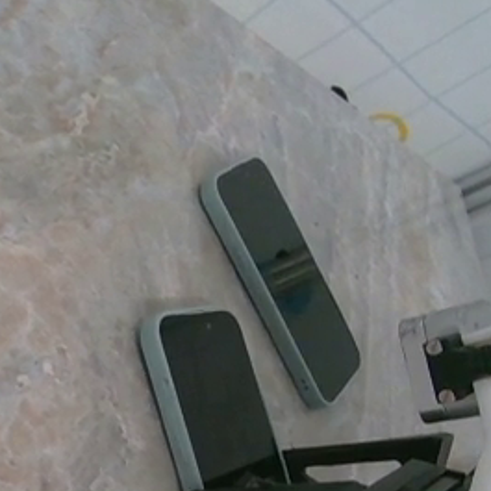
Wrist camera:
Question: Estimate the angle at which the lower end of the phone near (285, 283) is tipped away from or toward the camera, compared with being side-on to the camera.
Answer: 6 degrees away from the camera

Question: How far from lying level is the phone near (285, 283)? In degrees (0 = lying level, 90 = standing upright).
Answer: 0 degrees

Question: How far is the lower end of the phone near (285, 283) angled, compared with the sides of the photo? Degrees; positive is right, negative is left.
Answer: 26

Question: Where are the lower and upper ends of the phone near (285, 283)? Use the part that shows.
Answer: (342, 399) and (228, 167)

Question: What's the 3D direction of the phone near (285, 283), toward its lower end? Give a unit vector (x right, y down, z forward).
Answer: (0.46, 0.89, 0.04)

